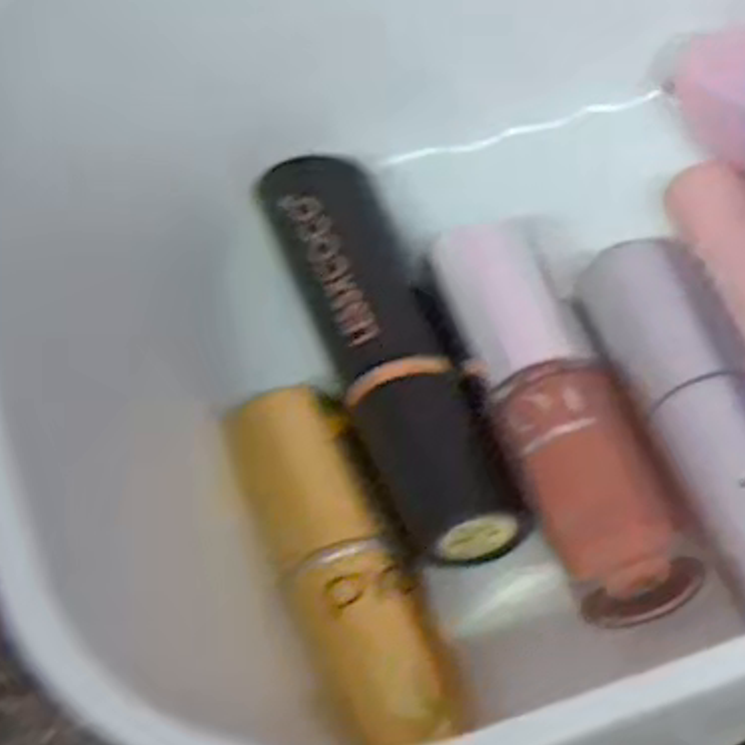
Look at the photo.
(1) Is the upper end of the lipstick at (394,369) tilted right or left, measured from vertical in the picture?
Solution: left
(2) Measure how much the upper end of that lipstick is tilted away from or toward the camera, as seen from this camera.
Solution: 34 deg away
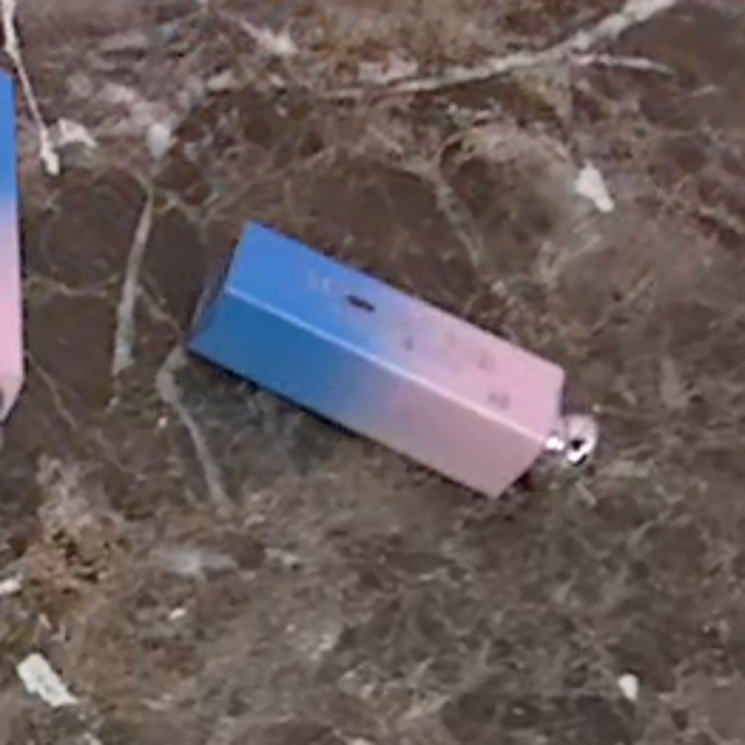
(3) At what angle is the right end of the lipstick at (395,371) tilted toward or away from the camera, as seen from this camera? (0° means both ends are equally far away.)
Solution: 12 deg away
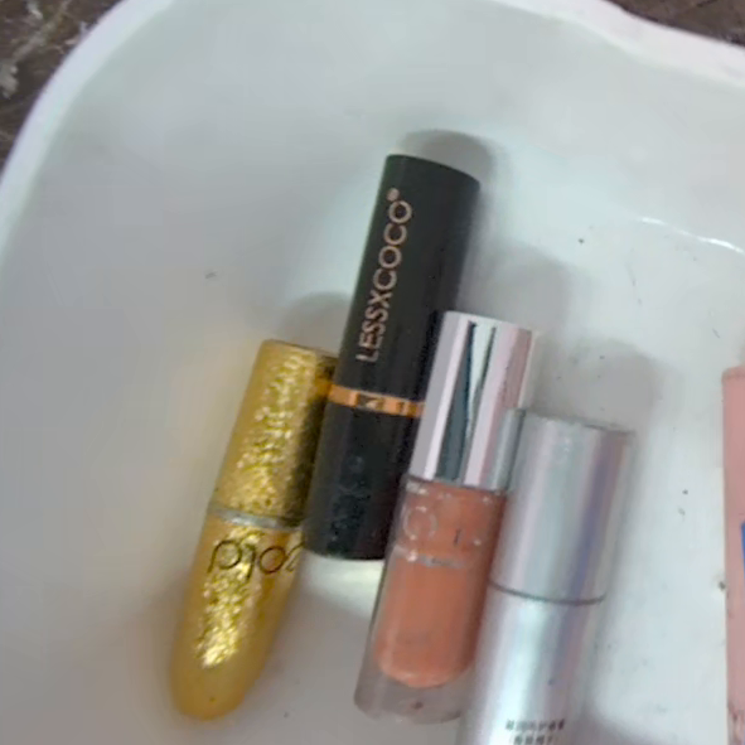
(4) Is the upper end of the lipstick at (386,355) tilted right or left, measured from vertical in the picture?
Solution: right
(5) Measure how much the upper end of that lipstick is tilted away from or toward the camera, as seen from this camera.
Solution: 2 deg toward
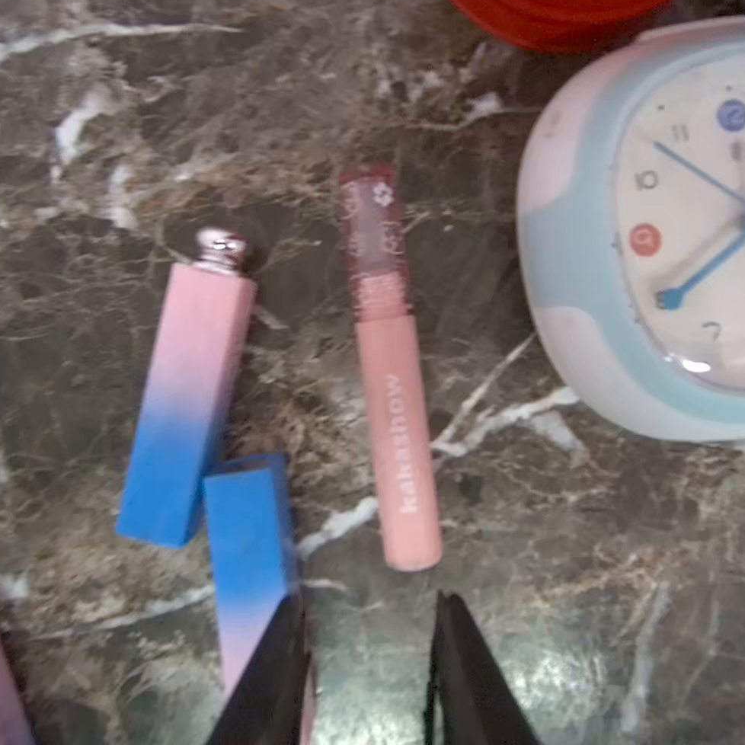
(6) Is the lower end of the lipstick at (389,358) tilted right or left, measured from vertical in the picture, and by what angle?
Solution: 7 deg right
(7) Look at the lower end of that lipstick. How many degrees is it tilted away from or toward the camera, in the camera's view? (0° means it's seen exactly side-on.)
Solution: 3 deg toward
